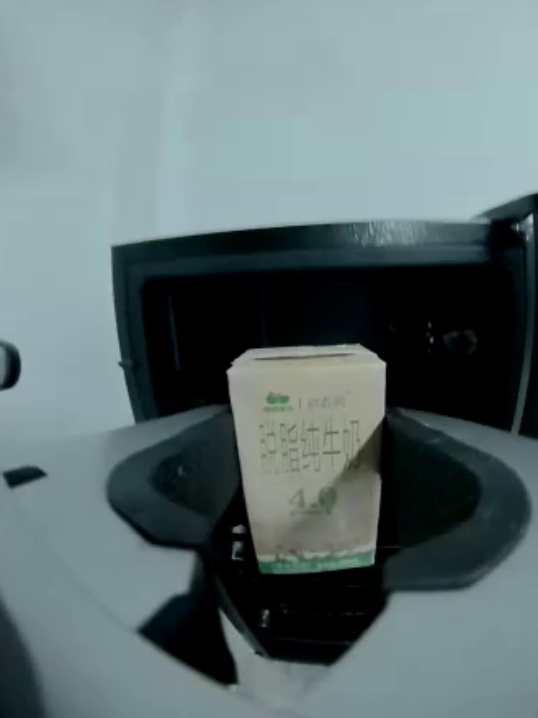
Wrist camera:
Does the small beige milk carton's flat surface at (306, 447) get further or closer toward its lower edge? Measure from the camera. Further
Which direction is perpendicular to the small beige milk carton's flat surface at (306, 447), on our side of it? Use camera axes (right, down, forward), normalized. x=-0.13, y=0.19, z=-0.97
